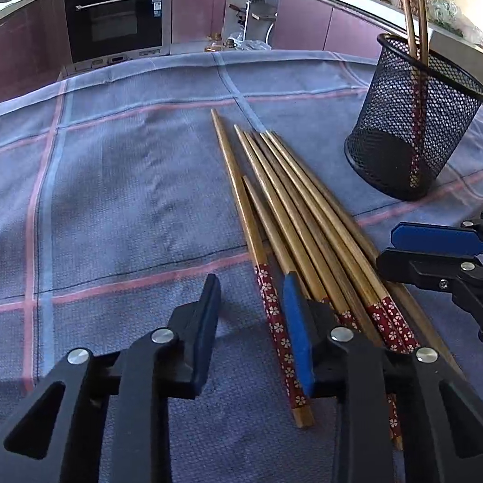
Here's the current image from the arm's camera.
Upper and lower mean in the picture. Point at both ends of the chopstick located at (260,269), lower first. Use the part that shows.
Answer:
(305,427) and (216,108)
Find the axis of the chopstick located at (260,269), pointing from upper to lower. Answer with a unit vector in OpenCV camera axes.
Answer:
(0.21, 0.83, -0.52)
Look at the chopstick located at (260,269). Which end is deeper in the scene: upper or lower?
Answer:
the upper end
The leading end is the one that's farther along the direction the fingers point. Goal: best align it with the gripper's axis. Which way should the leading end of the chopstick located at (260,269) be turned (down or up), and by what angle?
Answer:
turn it down by 36 degrees
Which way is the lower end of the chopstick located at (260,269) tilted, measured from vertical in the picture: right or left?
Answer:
right
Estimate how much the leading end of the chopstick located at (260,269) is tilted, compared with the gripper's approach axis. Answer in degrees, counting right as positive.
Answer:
-16
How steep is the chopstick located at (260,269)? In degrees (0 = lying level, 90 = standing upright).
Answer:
1 degree
